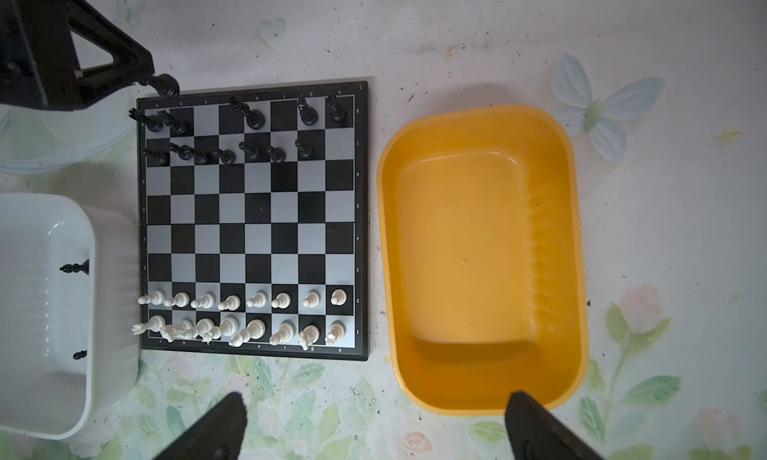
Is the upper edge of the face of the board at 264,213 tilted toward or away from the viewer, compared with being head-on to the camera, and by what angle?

7 degrees away.

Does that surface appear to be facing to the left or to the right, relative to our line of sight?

Left.

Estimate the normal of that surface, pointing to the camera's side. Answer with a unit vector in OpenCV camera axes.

(-0.10, -0.06, -0.99)

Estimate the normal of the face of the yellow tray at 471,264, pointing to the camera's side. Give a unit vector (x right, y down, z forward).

(-0.08, -0.05, -1.00)

